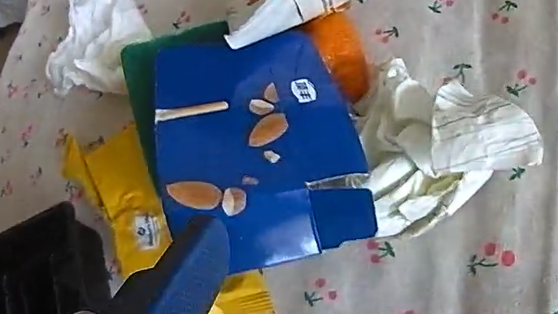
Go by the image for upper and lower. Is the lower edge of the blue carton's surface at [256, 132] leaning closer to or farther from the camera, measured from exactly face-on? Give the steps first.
Normal (right, down, forward): [-0.03, -0.65, -0.76]
Result: Closer.
